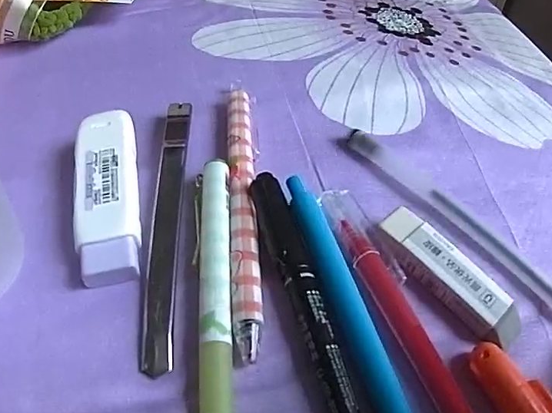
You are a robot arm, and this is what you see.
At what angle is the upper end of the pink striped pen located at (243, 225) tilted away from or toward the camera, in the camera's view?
41 deg away
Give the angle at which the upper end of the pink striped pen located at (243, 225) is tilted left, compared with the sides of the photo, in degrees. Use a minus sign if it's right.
2
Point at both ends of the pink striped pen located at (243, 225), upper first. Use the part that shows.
(239, 88) and (250, 363)
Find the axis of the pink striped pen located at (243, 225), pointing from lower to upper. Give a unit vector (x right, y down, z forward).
(-0.07, -0.77, 0.63)
